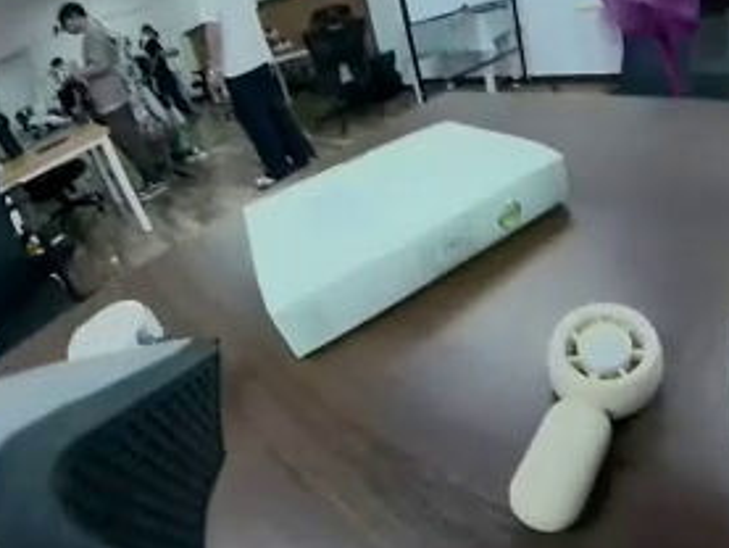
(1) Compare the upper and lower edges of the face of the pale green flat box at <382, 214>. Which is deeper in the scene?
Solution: The upper edge
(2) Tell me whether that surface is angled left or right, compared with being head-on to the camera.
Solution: Left
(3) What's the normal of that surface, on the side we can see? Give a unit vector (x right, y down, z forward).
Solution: x=-0.32, y=-0.75, z=-0.58
